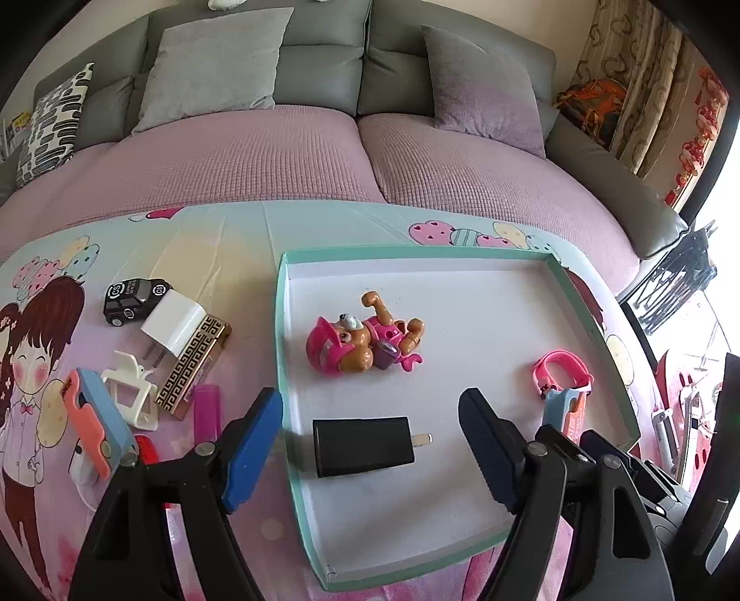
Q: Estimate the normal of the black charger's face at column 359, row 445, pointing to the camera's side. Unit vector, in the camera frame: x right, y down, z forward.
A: (0.22, -0.59, -0.78)
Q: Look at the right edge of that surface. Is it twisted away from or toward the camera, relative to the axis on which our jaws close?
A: Away
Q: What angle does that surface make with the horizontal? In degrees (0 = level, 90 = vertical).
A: 4°
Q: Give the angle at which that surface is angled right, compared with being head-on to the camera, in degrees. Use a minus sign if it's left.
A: 11
